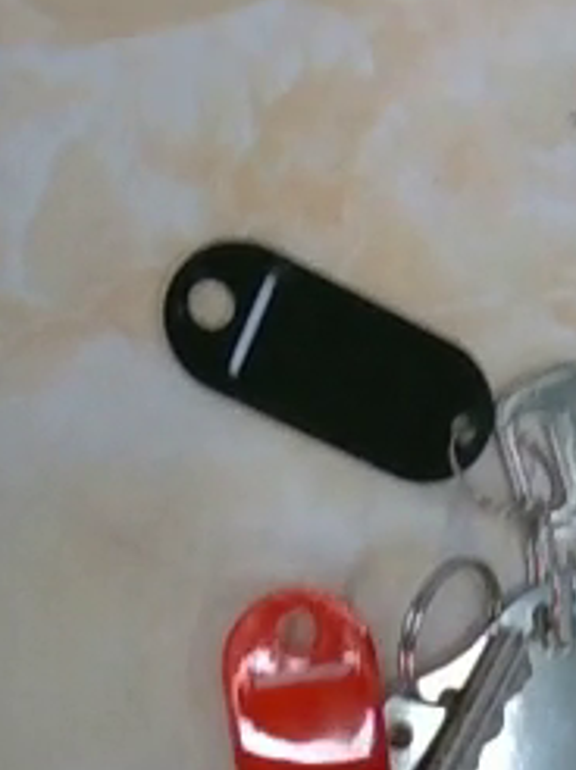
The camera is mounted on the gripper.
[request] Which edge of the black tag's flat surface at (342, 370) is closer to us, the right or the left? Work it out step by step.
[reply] Normal (right, down, forward): [0.16, -0.15, -0.98]
Result: Left
